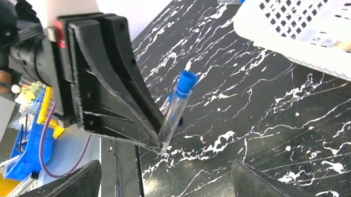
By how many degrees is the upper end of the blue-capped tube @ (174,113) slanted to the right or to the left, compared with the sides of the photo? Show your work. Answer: Ends: upper (189,71); lower (160,153)
Result: 20 deg right
